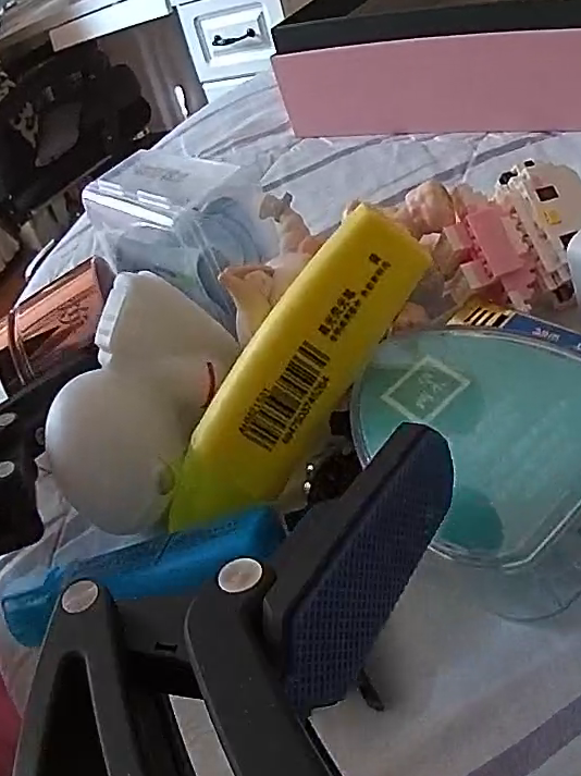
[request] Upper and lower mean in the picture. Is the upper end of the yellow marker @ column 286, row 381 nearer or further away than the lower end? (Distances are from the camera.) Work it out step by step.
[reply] Ends: upper column 401, row 227; lower column 187, row 542
Axis, lower to upper (right, down, forward): (0.56, -0.74, -0.37)
Result: Nearer.
